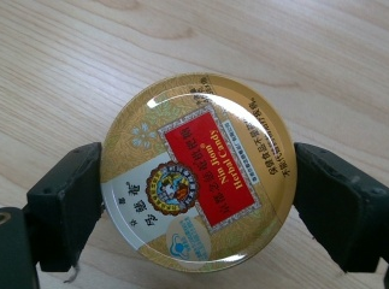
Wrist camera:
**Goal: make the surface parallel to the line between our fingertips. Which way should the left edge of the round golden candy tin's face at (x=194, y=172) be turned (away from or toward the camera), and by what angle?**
Turn it 2 degrees toward the camera.

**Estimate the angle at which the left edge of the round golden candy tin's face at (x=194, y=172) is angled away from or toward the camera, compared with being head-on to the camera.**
2 degrees toward.

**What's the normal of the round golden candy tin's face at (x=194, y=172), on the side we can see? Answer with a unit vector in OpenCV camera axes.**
(0.04, -0.02, -1.00)

